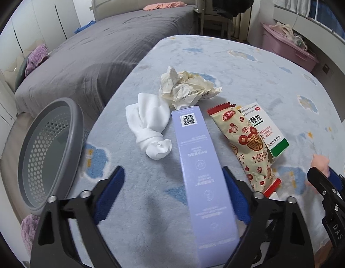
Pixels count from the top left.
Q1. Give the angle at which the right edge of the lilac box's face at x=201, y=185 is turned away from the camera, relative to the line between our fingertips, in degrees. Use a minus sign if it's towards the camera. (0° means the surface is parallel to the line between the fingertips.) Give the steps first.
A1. Normal (right, down, forward): (-0.20, -0.57, -0.80)
Line between the fingertips: (1.00, 0.01, 0.01)
Result: -12

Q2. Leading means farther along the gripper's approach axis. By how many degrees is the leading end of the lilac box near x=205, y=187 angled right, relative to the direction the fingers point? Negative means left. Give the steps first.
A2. Ends: upper x=184, y=108; lower x=221, y=264
Axis, lower to upper (right, down, forward): (-0.13, -0.79, 0.60)
Fingers: (-0.01, -0.28, 0.96)
Result: -9

